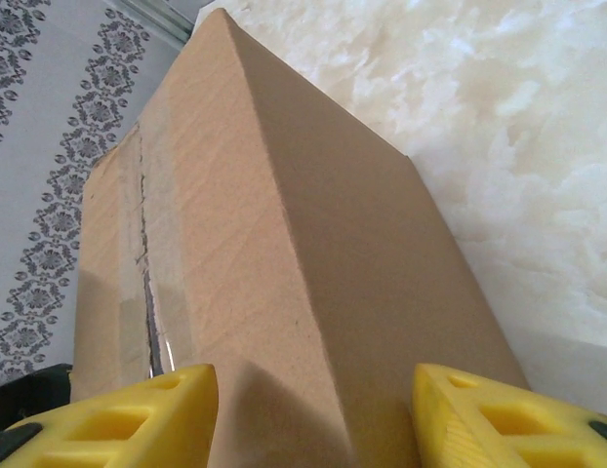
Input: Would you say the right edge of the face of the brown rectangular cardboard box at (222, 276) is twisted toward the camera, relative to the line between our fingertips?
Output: yes
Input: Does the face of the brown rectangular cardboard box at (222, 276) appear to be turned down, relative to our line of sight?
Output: no
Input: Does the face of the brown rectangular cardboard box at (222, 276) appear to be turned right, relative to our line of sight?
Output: no
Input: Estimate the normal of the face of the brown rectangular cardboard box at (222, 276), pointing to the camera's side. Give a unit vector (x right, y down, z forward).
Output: [-0.68, -0.22, -0.70]
